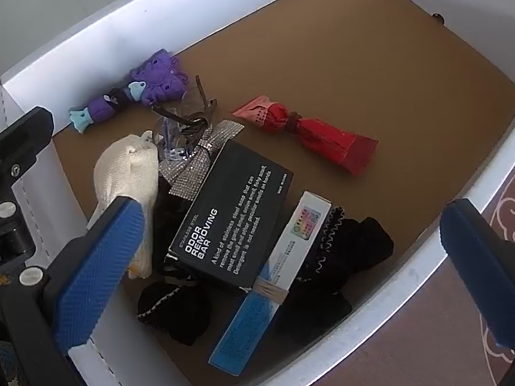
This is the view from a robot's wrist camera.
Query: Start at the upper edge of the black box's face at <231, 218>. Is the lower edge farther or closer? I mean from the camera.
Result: closer
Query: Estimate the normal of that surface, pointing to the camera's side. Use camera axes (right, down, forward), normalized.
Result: x=0.28, y=-0.39, z=-0.88
